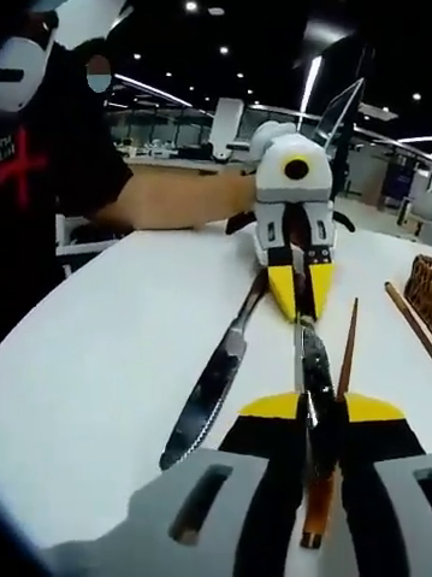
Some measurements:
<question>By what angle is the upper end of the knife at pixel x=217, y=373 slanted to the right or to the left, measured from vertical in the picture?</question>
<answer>25° to the right</answer>
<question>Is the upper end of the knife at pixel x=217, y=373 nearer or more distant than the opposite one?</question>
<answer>more distant</answer>
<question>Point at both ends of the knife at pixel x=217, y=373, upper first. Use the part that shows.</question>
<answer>x=268, y=272 and x=173, y=476</answer>
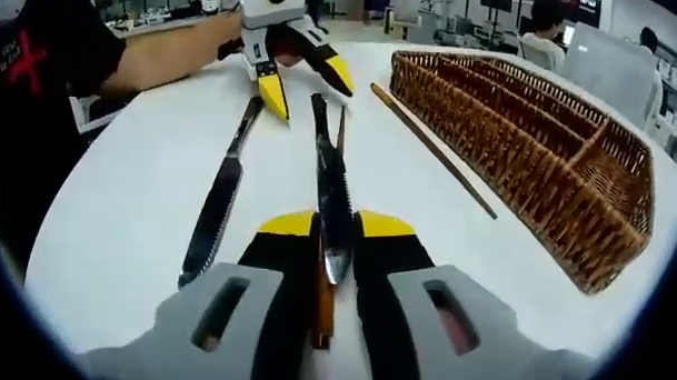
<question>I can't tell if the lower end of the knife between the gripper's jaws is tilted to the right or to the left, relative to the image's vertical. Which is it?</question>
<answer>to the right</answer>
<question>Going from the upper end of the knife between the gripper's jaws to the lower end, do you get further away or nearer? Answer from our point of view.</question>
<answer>nearer</answer>
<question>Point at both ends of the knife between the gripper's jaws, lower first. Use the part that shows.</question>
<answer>x=345, y=283 and x=318, y=93</answer>
